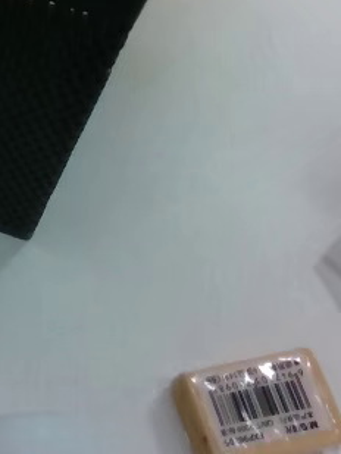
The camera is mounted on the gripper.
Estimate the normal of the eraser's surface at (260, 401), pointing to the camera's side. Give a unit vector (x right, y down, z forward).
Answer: x=0.30, y=-0.40, z=-0.87
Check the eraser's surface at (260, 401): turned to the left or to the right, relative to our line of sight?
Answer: To the right
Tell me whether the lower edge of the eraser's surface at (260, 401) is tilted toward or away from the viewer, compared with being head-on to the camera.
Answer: Toward the viewer
